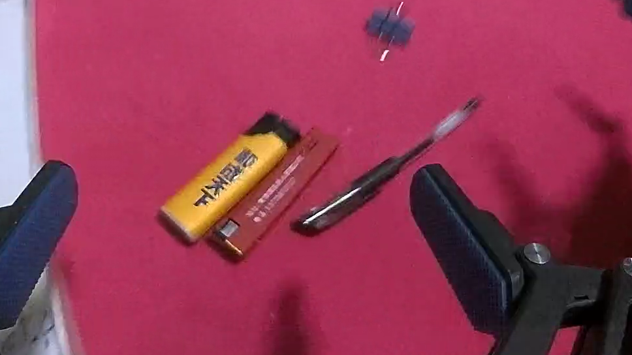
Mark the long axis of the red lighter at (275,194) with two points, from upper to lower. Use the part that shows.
(327,133) and (221,253)
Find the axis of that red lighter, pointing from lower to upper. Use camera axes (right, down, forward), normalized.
(0.54, -0.69, 0.48)
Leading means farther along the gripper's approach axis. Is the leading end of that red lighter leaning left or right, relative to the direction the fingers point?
right
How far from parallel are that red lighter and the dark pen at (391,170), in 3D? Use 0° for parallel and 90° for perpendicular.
18°
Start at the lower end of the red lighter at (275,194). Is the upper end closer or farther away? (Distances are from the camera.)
farther away
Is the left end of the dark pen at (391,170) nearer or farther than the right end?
nearer
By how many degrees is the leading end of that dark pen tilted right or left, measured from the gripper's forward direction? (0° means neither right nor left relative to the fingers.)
right by 59°
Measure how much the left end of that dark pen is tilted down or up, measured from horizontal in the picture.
down by 37°
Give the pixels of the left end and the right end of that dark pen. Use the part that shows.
(297,233) and (479,98)
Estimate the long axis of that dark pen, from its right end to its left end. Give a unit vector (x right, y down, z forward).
(-0.76, 0.45, -0.47)
